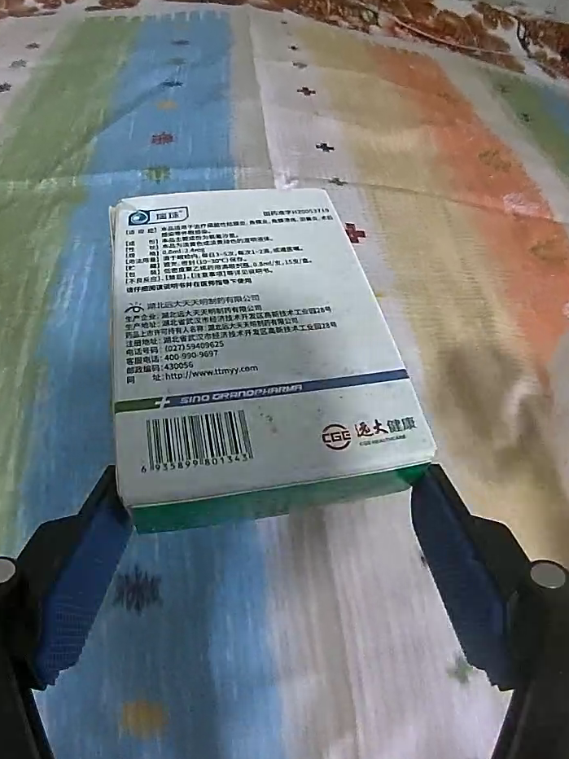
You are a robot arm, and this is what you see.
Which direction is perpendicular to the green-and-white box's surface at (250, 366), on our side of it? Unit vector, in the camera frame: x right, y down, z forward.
(0.11, -0.54, -0.83)
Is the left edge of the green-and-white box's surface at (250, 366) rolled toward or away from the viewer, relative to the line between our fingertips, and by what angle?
toward the viewer by 5°
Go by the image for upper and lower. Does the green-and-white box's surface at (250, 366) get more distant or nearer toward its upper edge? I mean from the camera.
more distant
